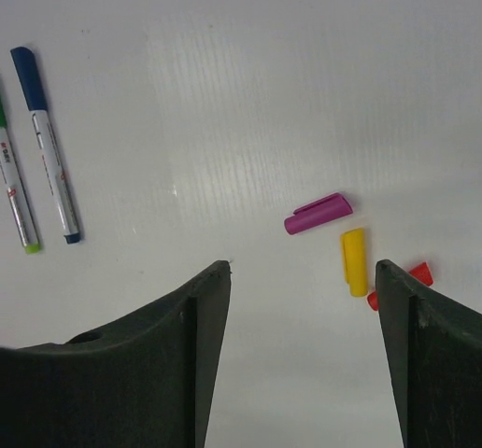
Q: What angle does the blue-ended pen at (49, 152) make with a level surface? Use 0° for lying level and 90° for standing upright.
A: 0 degrees
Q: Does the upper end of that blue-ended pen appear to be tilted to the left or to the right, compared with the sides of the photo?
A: Left
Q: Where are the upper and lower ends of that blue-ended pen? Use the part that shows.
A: (20, 46) and (74, 243)
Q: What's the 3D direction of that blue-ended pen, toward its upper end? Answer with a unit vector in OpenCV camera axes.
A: x=-0.17, y=-0.97, z=-0.16
